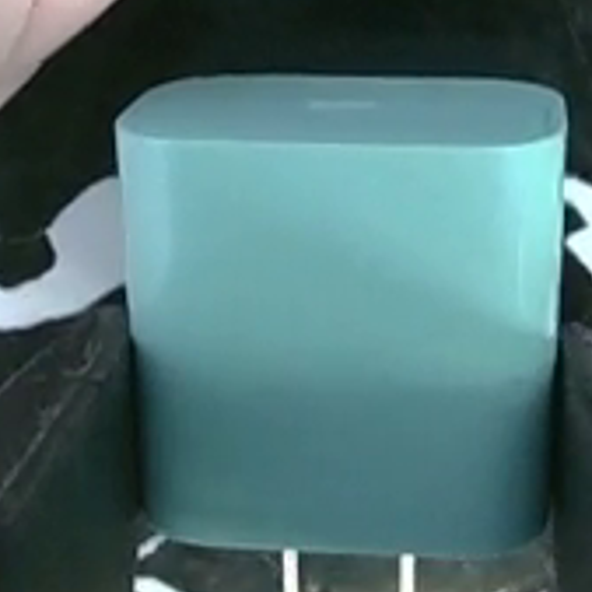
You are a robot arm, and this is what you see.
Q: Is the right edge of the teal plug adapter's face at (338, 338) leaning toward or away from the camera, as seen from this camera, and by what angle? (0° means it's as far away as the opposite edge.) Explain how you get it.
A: Normal (right, down, forward): [-0.11, 0.34, -0.94]
Result: Toward by 5°
